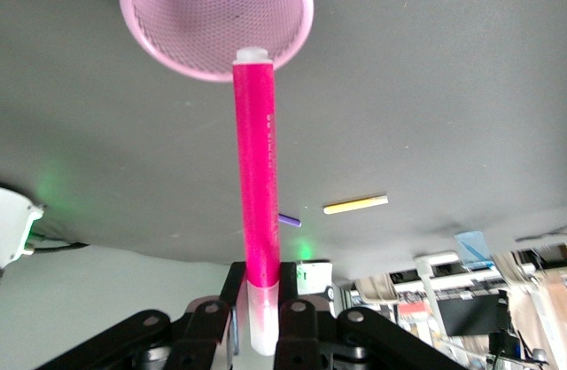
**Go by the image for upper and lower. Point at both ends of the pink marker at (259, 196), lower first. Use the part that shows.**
(267, 354) and (252, 48)

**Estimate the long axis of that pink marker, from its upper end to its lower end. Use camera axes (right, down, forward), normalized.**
x=0.03, y=0.94, z=0.34

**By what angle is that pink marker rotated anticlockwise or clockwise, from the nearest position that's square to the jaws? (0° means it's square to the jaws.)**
0°.

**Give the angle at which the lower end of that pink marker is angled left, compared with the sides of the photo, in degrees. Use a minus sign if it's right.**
-3

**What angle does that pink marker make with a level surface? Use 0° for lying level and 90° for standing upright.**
47°.

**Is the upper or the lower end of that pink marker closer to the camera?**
Upper.

